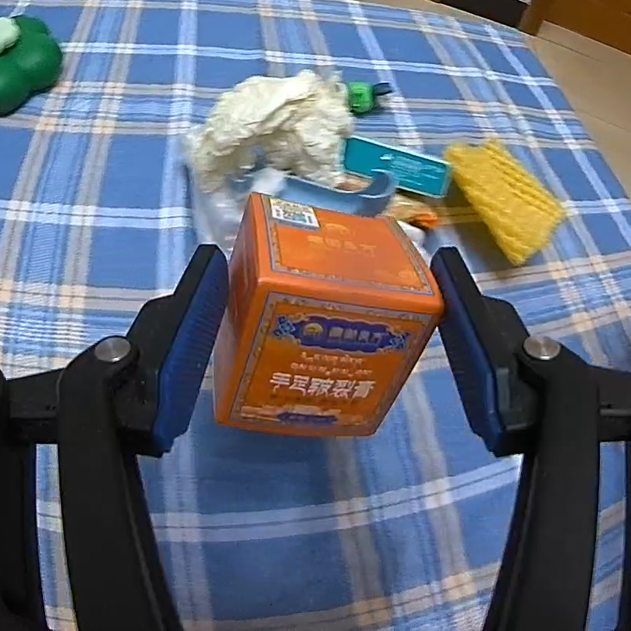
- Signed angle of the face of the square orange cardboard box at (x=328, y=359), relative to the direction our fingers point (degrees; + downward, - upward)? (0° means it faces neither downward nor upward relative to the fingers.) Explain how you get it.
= Normal (right, down, forward): x=0.08, y=0.65, z=-0.76
Fingers: x=0.02, y=-0.60, z=0.80
Result: 3
